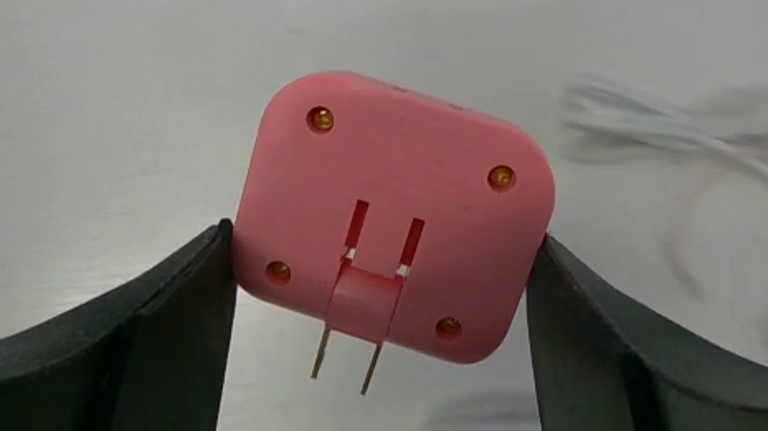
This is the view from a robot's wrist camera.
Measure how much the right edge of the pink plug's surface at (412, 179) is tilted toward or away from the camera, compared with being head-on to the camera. 4° toward.
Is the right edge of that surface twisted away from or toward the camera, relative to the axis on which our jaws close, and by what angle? 3° toward.
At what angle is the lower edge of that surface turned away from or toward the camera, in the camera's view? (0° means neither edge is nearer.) 13° away.
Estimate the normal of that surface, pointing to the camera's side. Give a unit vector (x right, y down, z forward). x=-0.11, y=0.27, z=-0.96
